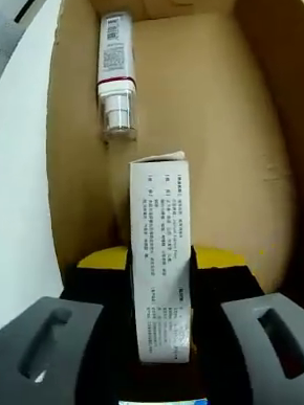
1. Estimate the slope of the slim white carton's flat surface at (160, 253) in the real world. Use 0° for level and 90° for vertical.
6°.
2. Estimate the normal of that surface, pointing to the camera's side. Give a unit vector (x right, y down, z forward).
x=-0.02, y=-0.01, z=-1.00
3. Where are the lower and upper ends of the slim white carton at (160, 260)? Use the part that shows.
(166, 364) and (155, 152)
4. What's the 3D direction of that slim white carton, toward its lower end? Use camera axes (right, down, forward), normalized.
x=0.04, y=1.00, z=-0.01
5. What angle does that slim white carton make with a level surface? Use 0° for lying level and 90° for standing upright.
0°.
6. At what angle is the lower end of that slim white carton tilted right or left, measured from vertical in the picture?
Right by 3°.
